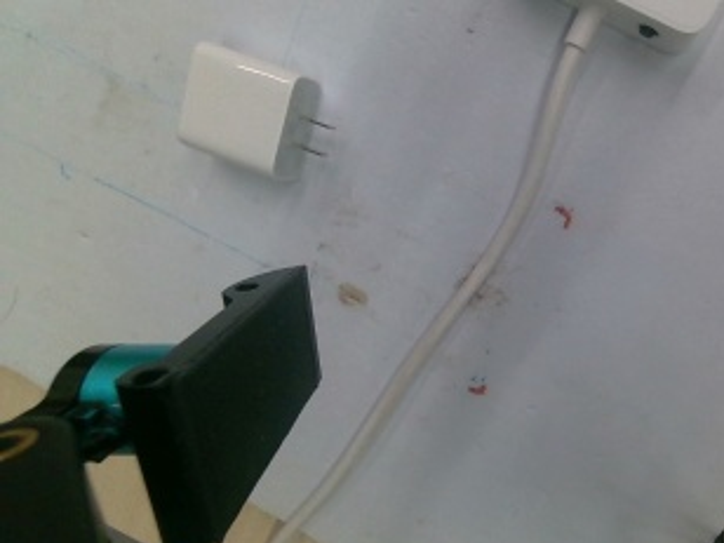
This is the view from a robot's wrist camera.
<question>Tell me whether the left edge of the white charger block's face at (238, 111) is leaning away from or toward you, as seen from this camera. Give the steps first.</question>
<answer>Normal (right, down, forward): [-0.36, 0.14, -0.92]
Result: away</answer>
